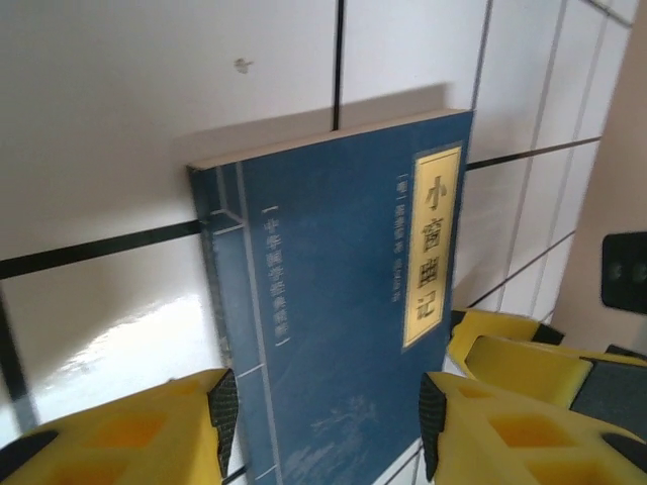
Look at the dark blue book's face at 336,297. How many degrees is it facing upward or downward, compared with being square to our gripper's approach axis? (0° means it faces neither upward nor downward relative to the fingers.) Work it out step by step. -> Normal (right, down, forward): x=0.67, y=0.29, z=-0.69
Fingers: x=0.00, y=-0.44, z=0.90
Result: Up by 3 degrees.
